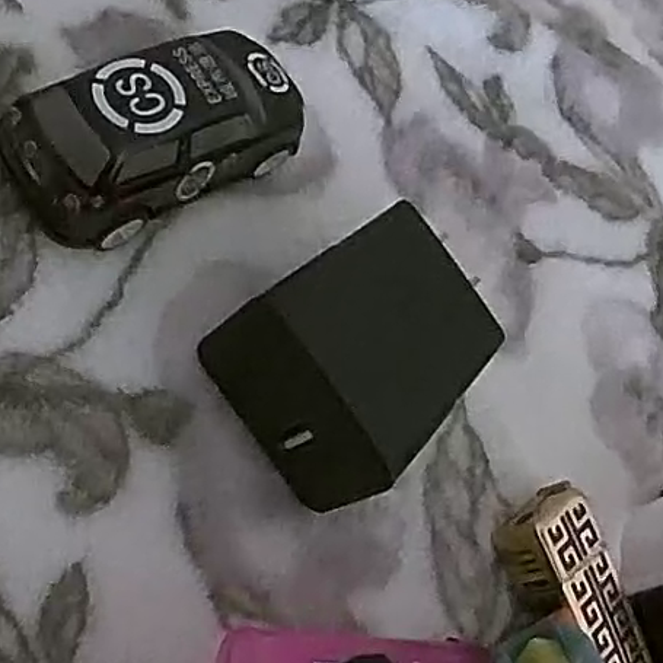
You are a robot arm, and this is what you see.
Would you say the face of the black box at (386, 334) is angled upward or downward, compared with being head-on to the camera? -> Up
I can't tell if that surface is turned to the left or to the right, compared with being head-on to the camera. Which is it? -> Right
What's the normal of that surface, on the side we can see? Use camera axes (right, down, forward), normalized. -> [0.58, -0.35, -0.74]
